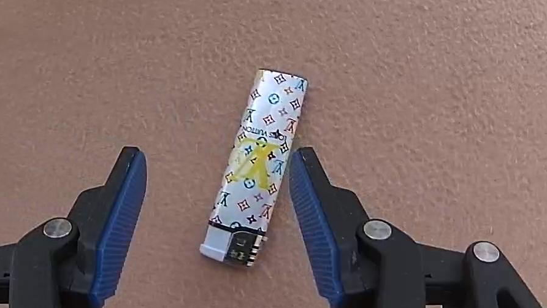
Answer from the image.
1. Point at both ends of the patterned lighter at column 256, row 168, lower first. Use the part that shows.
column 227, row 263 and column 281, row 71
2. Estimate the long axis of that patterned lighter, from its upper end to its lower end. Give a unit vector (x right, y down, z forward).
(-0.25, 0.96, -0.11)
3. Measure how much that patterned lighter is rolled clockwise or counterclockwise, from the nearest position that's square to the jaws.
19° clockwise
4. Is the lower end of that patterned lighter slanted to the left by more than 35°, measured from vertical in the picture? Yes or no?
No
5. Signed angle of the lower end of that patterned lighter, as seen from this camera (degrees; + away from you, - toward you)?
-4
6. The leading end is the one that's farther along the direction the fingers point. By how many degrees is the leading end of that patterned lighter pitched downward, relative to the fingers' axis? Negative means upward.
-57
